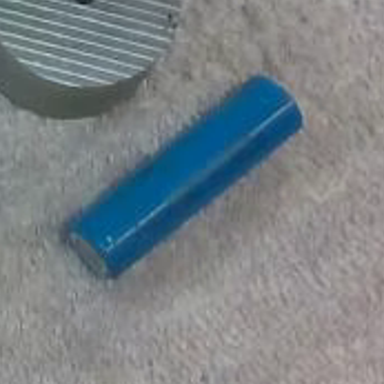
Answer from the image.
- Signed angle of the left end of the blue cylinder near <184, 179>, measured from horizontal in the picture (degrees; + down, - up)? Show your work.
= Ends: left <82, 260>; right <291, 96>
Result: 38
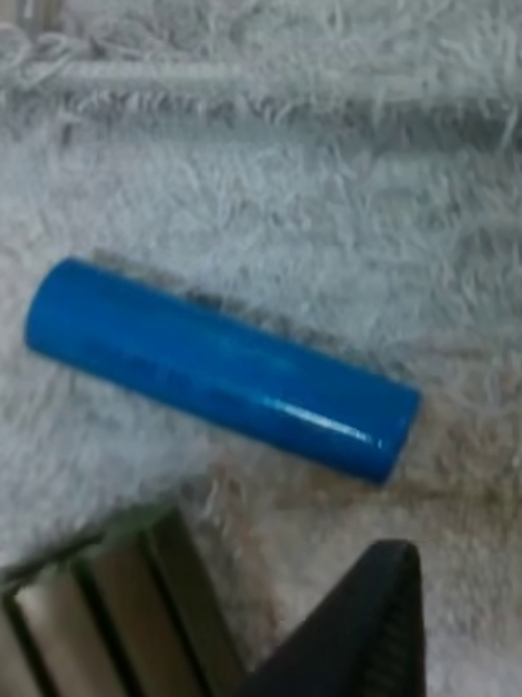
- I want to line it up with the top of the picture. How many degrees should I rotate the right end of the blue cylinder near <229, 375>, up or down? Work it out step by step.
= Ends: right <402, 447>; left <36, 295>
Result: turn it 22° up
